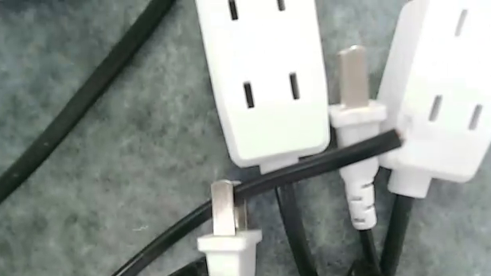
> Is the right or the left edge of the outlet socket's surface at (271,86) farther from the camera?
Right
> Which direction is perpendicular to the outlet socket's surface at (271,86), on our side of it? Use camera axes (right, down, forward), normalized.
[0.10, 0.07, -0.99]
